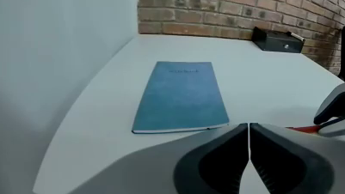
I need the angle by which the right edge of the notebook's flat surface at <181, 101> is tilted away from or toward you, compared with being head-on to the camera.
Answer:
Toward me by 7°
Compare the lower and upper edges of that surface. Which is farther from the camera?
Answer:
The upper edge
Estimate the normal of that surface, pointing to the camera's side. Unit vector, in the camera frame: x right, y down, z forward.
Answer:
(-0.11, -0.73, -0.67)
